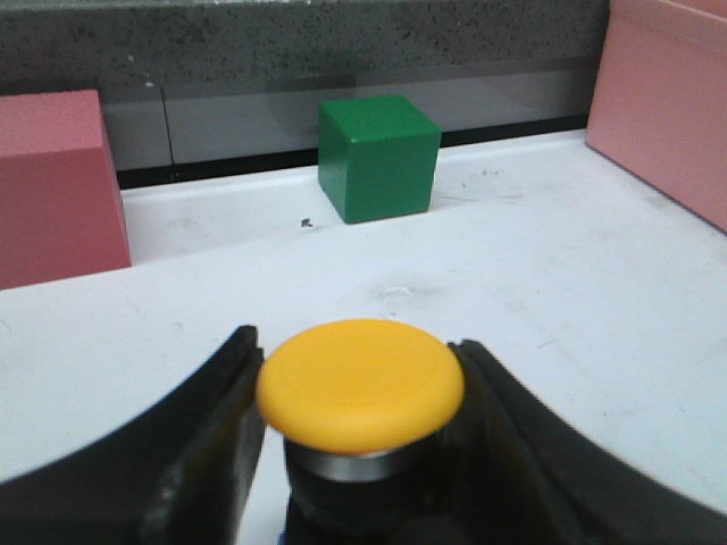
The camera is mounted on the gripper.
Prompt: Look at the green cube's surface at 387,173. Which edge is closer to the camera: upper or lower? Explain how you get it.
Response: Normal (right, down, forward): x=0.34, y=0.60, z=-0.73
Result: the upper edge

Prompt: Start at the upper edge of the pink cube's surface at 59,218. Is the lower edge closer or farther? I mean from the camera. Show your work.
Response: Normal (right, down, forward): x=0.38, y=0.62, z=-0.69
Result: farther

